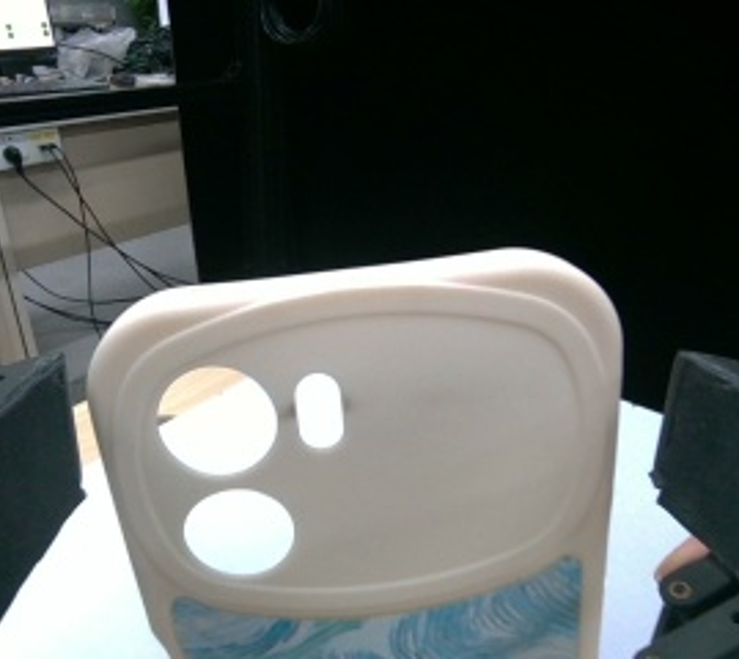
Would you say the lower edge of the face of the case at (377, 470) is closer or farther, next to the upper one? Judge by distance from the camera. Farther.
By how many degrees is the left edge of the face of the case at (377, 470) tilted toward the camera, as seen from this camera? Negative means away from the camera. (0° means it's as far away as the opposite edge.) 5
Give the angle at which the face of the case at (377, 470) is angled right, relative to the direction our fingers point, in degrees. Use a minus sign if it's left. -1
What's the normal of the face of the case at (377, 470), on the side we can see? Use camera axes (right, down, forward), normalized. (0.06, 0.26, -0.96)
